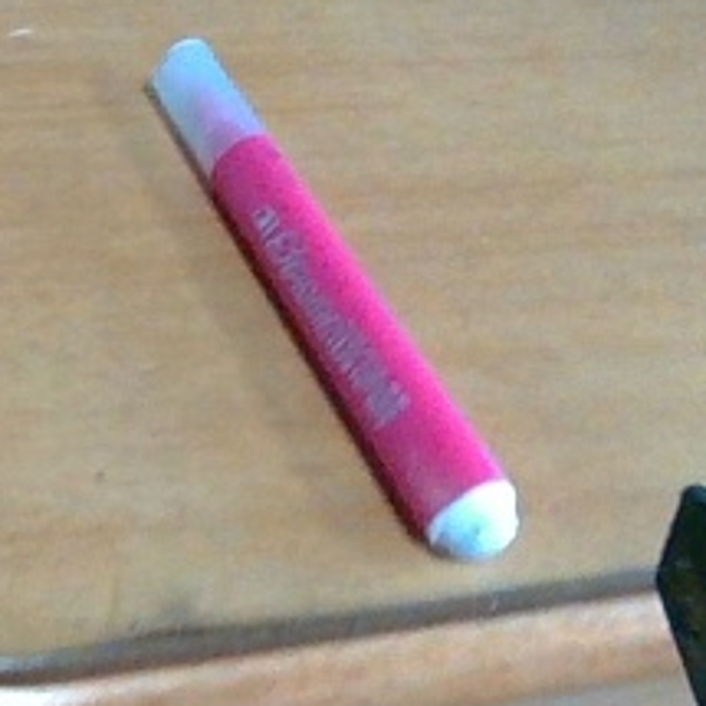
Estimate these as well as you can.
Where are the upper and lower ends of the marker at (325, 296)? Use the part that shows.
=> (168, 50) and (491, 556)
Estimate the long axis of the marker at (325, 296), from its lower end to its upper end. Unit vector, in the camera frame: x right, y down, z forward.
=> (-0.43, -0.71, 0.57)
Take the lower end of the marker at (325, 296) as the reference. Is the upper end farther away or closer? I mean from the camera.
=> farther away
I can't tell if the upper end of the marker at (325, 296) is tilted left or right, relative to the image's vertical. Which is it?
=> left
